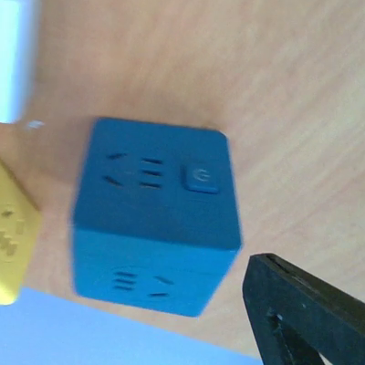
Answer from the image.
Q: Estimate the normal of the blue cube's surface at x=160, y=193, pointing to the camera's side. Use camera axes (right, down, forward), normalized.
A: [0.20, -0.63, -0.75]
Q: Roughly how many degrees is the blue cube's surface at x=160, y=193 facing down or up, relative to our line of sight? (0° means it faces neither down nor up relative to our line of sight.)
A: 38 degrees up
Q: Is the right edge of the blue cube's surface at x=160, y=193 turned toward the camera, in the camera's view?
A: Nope
